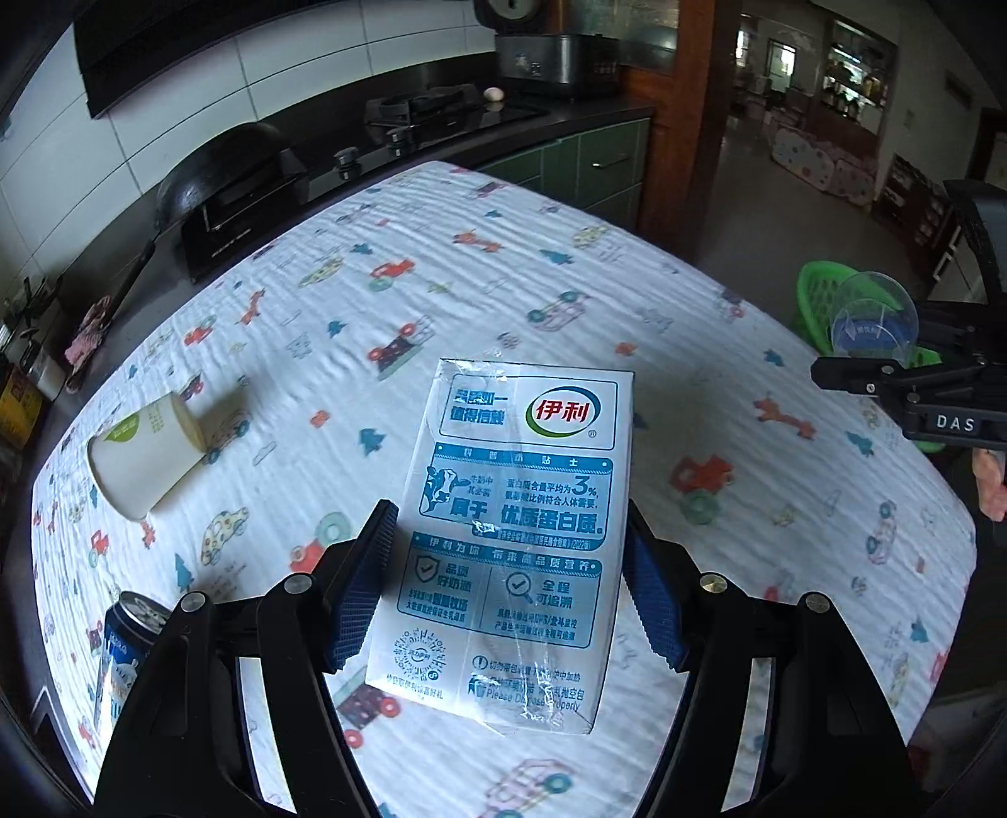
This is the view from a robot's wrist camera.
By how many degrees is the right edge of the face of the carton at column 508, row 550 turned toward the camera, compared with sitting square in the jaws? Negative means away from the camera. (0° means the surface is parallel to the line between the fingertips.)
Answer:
9
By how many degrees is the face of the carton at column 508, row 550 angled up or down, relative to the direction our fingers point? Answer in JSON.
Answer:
{"direction": "up", "degrees": 42}
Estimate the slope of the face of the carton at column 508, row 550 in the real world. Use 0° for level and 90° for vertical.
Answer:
9°.
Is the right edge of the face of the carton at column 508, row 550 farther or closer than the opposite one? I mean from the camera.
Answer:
Closer.
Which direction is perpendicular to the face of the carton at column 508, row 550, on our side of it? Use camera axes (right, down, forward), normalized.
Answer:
[-0.15, -0.44, -0.89]
